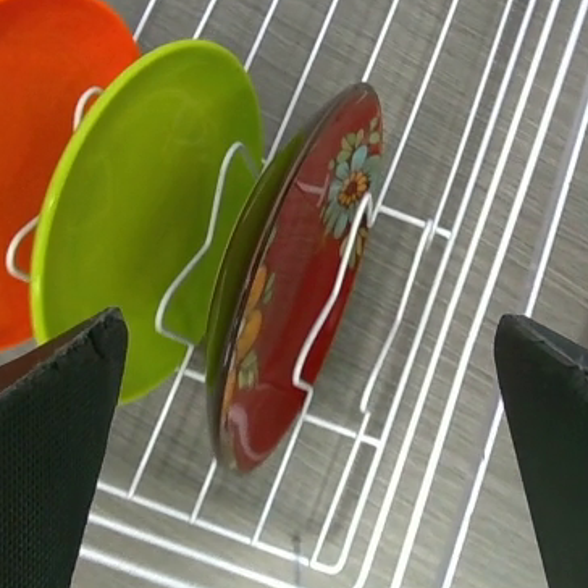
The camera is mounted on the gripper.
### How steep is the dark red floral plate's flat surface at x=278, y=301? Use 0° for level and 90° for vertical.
69 degrees.

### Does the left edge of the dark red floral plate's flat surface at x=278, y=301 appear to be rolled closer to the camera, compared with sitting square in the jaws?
Yes.

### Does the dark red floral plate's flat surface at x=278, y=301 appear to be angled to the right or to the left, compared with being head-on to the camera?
To the right.

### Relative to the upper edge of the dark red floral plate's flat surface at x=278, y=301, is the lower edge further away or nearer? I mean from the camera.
Further away.

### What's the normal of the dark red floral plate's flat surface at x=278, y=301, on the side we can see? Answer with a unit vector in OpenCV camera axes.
[0.89, 0.29, -0.35]

